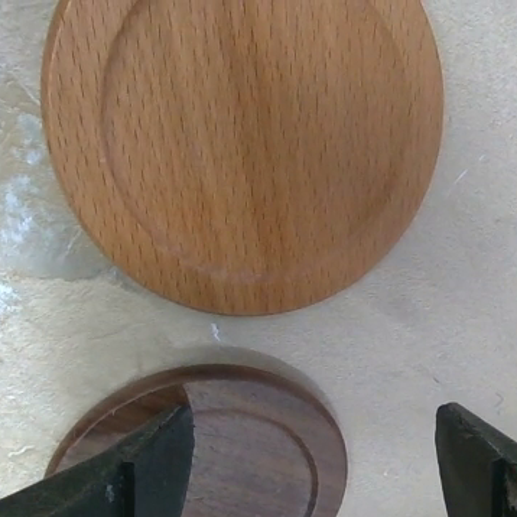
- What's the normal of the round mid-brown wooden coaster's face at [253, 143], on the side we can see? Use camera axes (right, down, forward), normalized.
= (0.22, 0.30, -0.93)
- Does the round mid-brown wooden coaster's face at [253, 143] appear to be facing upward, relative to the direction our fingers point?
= Yes.
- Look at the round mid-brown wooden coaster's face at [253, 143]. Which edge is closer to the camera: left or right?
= Left.
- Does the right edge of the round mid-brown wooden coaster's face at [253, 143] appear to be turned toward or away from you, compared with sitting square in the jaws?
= Away.
